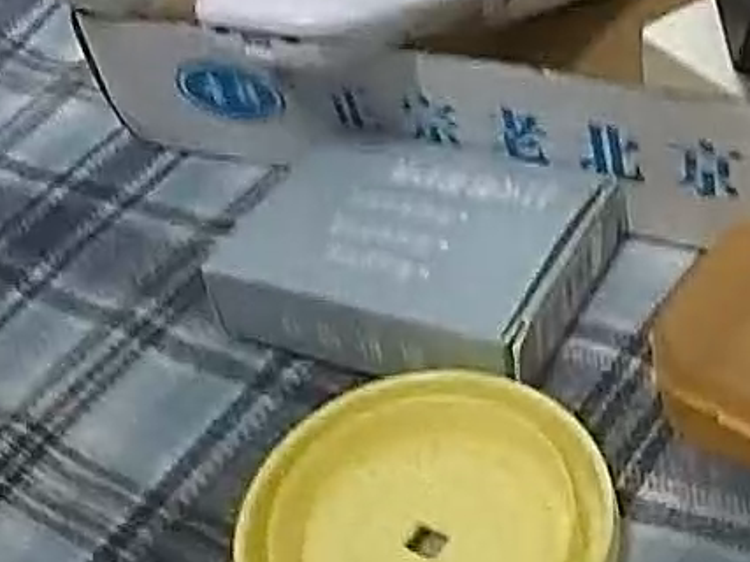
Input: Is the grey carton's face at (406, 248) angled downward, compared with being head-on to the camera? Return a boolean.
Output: false
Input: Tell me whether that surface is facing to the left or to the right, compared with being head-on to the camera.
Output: to the left
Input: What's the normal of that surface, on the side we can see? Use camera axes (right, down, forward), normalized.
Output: x=-0.24, y=-0.71, z=-0.66
